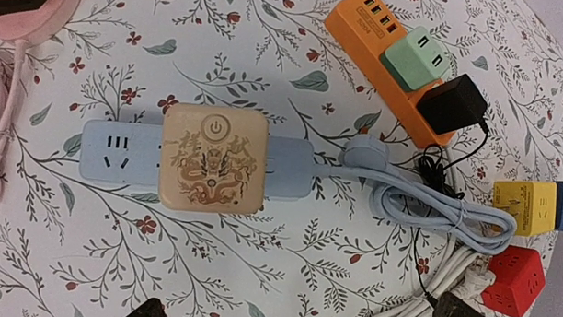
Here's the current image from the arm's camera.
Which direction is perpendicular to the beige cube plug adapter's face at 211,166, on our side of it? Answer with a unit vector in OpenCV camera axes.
x=0.22, y=-0.04, z=-0.97
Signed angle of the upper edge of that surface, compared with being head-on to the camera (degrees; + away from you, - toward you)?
1
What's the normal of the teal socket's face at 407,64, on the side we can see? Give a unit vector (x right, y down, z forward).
x=-0.73, y=0.65, z=-0.22
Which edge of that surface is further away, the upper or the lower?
the lower edge
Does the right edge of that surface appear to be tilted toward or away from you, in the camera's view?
toward me
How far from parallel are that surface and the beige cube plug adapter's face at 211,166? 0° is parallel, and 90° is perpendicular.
89 deg
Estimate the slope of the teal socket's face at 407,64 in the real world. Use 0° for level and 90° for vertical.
89 deg
